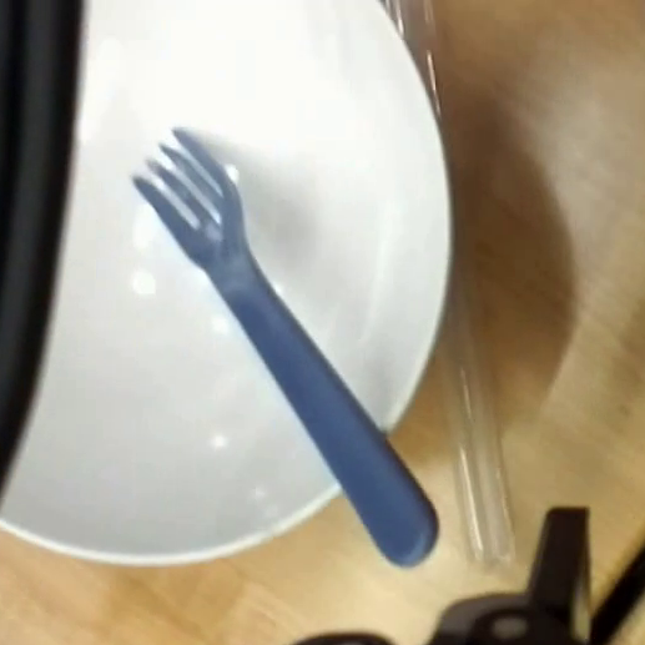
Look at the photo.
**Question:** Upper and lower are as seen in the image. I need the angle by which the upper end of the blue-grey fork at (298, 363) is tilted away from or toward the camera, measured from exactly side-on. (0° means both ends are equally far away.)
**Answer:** Away by 49 degrees.

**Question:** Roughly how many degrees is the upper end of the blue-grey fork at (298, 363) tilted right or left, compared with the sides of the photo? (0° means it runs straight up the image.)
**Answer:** Left by 34 degrees.

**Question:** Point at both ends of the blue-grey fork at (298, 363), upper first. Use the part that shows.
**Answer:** (150, 140) and (426, 557)

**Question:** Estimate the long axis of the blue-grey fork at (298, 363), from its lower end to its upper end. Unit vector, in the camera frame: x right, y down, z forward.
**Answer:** x=-0.37, y=-0.57, z=0.73

